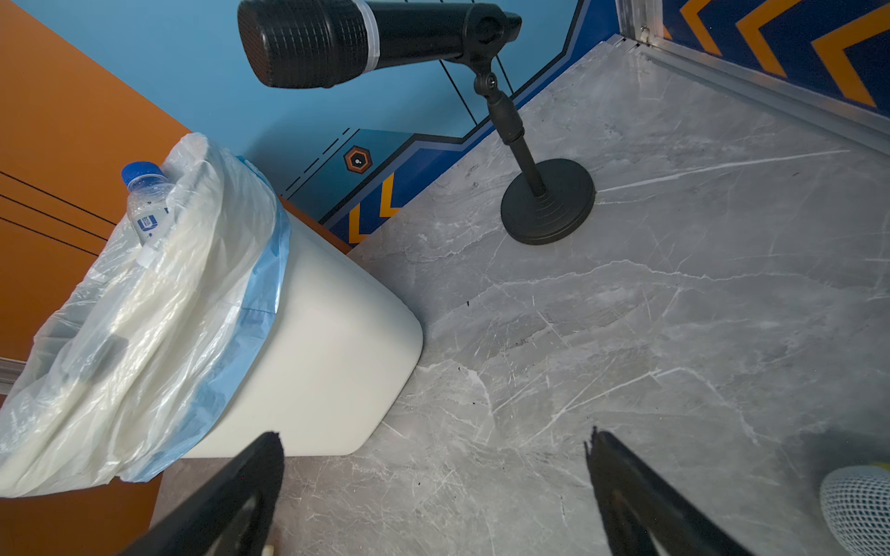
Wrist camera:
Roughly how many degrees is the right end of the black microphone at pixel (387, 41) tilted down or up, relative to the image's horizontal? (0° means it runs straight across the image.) Up by 8°
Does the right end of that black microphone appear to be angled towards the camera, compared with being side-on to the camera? Nope
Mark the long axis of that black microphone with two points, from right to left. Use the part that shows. (521, 23) and (248, 60)
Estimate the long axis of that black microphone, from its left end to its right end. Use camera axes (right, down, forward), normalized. x=0.70, y=-0.48, z=0.54
